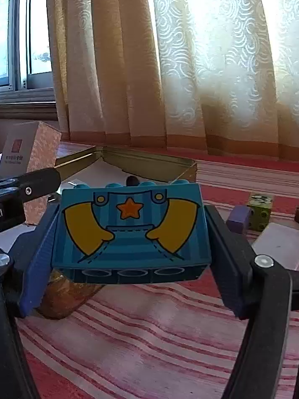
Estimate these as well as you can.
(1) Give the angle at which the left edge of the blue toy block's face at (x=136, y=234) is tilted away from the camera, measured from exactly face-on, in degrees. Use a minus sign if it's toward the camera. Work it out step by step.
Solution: Normal (right, down, forward): (-0.01, -0.44, -0.90)
Result: 3
